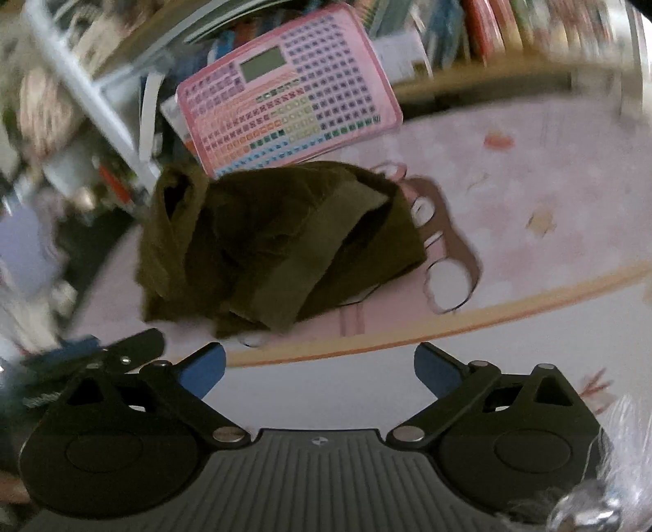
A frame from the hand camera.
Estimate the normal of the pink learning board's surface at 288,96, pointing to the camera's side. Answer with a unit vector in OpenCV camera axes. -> [-0.17, 0.37, -0.91]
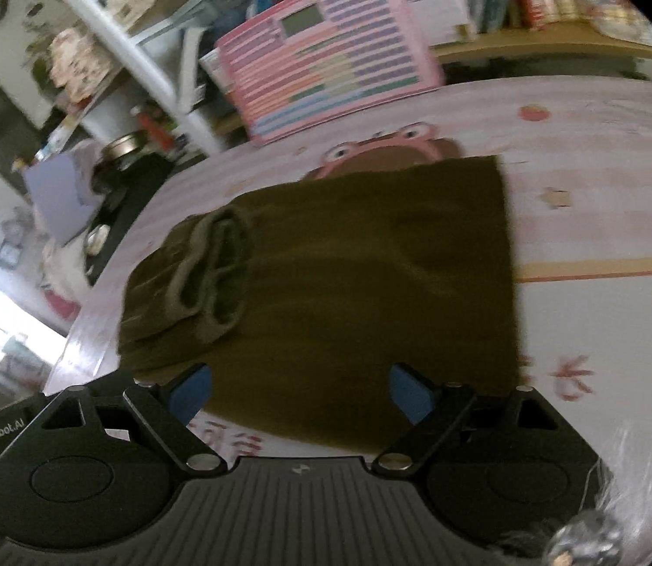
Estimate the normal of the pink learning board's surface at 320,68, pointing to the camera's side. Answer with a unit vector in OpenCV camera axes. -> [-0.36, 0.48, -0.80]
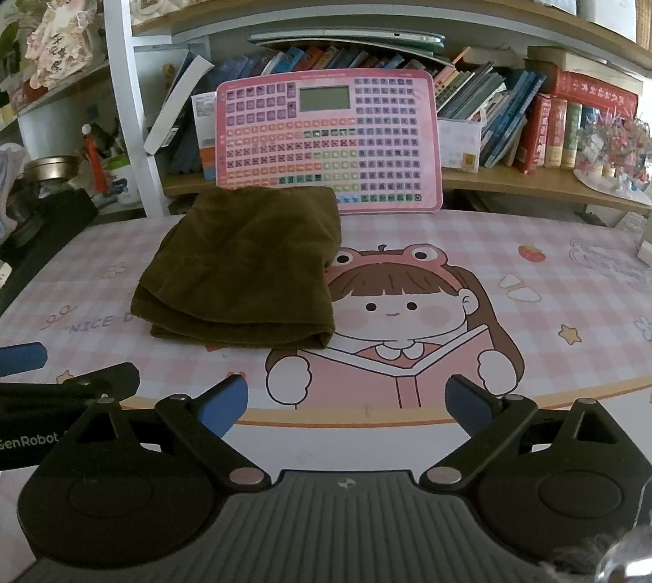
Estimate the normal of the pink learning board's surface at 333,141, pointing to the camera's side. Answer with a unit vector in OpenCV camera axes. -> [-0.03, 0.21, -0.98]
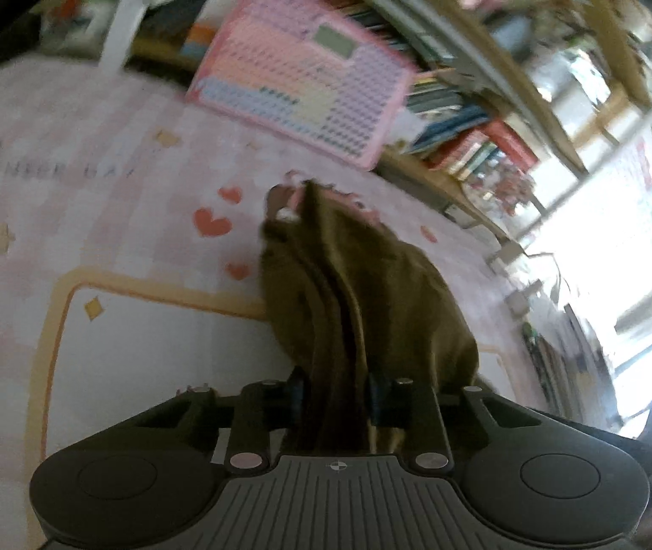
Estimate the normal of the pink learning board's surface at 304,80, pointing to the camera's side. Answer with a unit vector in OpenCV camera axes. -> [0.42, 0.45, -0.79]
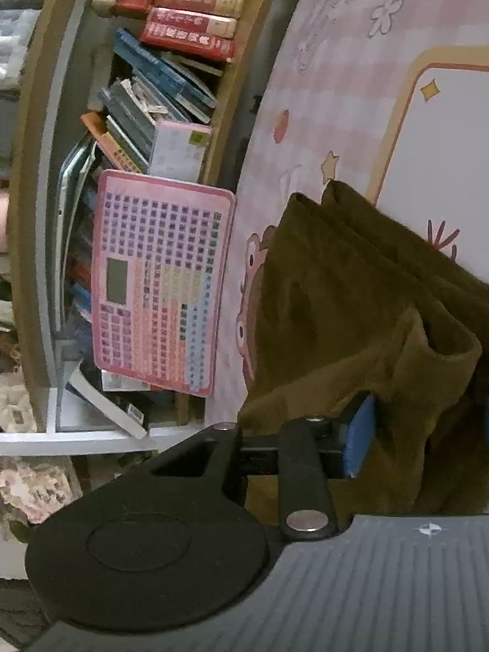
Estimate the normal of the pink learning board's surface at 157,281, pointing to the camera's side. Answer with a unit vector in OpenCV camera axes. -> [-0.19, 0.41, -0.89]
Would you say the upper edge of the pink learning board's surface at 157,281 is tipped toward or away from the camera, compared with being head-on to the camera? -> toward the camera
